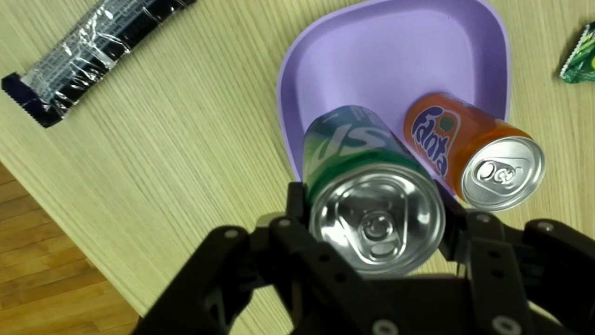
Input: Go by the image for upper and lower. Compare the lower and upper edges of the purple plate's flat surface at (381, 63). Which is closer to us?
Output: upper
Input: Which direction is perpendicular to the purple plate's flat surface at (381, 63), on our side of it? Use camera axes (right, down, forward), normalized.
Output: [0.05, 0.44, -0.90]
